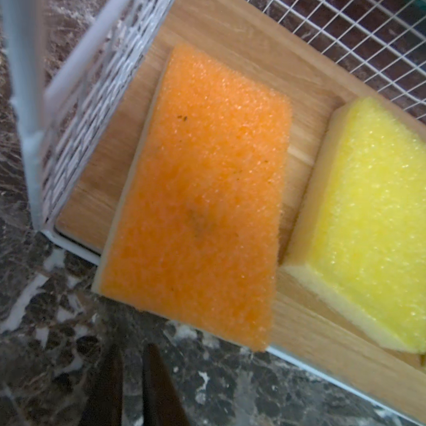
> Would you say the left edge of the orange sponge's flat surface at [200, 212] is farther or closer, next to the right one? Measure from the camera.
Closer
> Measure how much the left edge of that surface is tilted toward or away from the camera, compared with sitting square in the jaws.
Toward the camera by 14°
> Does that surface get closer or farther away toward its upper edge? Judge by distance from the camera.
Farther away
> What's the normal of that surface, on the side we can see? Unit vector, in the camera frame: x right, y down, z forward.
x=0.52, y=-0.25, z=-0.82
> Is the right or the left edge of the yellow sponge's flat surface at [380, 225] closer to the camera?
The left edge
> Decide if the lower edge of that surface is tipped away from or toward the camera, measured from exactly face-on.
Toward the camera
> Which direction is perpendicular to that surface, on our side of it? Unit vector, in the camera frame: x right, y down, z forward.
x=0.52, y=-0.24, z=-0.82
